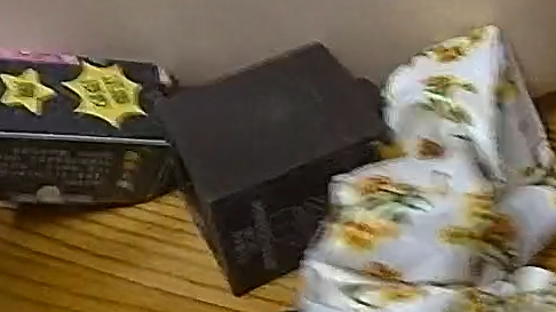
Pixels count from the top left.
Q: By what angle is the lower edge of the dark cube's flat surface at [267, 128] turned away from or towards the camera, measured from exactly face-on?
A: towards by 44 degrees
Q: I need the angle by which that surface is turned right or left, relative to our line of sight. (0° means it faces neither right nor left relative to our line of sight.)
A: left by 10 degrees
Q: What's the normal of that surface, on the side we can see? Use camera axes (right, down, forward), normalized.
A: [-0.12, -0.67, -0.73]
